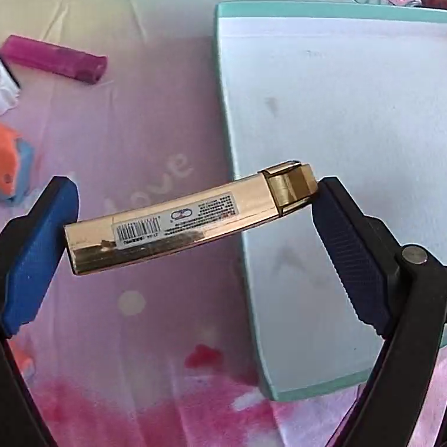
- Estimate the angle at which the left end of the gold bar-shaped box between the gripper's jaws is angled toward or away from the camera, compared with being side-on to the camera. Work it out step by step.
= Ends: left [68, 254]; right [314, 177]
Axis, right to left (right, down, forward): (-0.91, 0.31, -0.27)
Result: toward by 13 degrees
